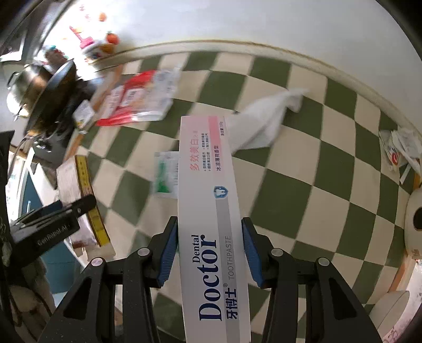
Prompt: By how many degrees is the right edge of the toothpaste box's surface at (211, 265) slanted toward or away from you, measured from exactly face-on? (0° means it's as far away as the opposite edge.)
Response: Away from me by 2 degrees.

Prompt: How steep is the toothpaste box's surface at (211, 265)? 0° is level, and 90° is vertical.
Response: 26 degrees.

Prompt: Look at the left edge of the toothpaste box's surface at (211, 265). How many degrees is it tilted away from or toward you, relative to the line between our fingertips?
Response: Toward me by 1 degree.

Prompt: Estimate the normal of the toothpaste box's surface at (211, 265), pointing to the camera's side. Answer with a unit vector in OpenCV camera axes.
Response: (0.03, -0.62, -0.78)

